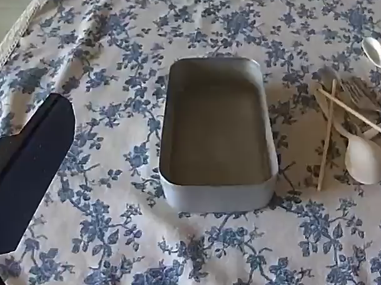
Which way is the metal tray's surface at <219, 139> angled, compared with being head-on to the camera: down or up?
up
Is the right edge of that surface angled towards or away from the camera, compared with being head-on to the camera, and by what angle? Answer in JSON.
{"direction": "towards", "degrees": 1}
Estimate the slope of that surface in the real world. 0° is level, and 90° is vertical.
2°
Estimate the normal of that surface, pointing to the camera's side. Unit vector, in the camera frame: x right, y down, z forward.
[-0.06, -0.62, -0.78]
